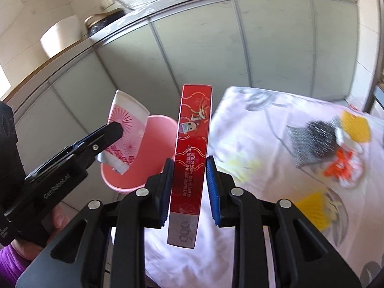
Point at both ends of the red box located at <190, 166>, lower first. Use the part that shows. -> <181, 248> and <197, 84>
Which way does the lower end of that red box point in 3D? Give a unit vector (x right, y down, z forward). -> (-0.09, 0.99, -0.08)
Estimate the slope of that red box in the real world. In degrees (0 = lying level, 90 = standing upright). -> 31°
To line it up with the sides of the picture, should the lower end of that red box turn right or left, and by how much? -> turn it 6° right
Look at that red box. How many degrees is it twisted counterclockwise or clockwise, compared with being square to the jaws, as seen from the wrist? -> 6° clockwise
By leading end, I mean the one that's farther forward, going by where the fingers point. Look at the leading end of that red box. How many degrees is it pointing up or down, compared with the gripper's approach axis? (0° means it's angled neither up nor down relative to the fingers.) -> 63° up
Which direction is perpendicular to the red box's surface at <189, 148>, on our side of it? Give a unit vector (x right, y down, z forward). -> (-0.03, -0.07, -1.00)
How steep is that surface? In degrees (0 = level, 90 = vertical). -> 38°
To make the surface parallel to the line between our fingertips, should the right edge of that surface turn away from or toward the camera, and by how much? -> turn it 3° away from the camera
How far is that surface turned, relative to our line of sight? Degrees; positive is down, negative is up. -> -2
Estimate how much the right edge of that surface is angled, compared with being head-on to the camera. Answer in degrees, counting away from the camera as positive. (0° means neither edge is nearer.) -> -2
